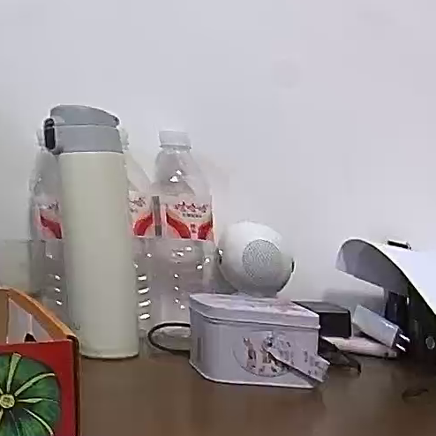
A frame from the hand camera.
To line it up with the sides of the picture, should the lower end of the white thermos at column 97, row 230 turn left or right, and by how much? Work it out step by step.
Ends: lower column 106, row 359; upper column 80, row 104
Result: Turn it left by 6°.
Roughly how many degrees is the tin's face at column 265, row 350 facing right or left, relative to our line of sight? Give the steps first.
Normal (right, down, forward): [0.27, -0.04, -0.96]
Result: Right by 19°.
